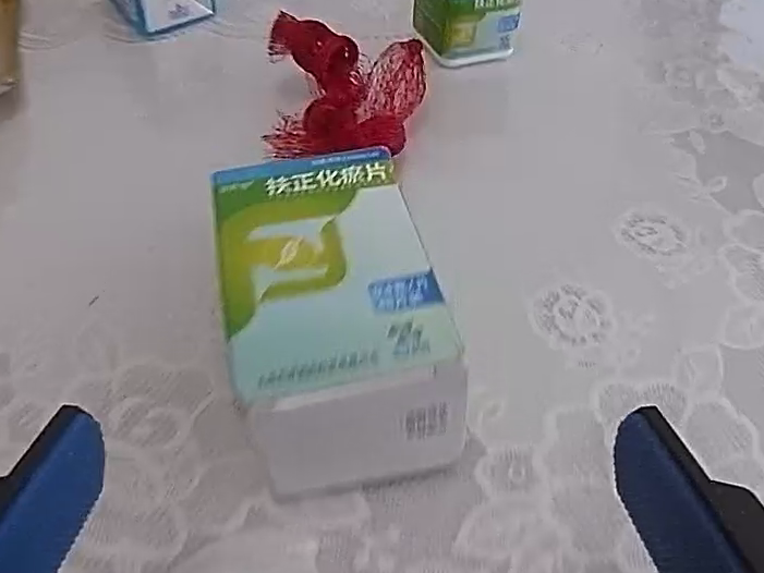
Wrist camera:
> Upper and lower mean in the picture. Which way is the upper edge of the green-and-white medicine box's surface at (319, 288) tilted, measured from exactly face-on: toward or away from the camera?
Away.
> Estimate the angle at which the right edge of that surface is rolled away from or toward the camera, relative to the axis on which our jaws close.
2° toward.
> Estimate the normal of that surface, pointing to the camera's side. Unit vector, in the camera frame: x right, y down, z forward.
[0.00, -0.65, -0.76]
